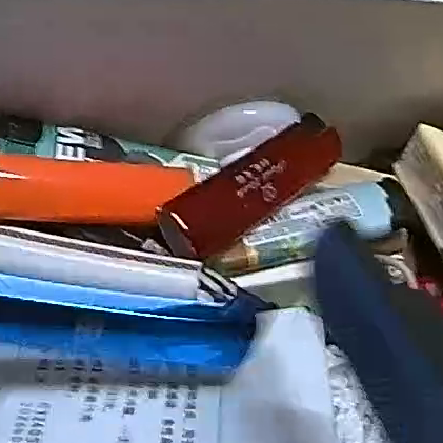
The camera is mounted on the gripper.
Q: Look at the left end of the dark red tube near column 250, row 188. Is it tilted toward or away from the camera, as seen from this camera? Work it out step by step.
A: Ends: left column 163, row 247; right column 333, row 127
Axis, right to left (right, down, forward): [-0.67, 0.47, -0.58]
Result: Toward
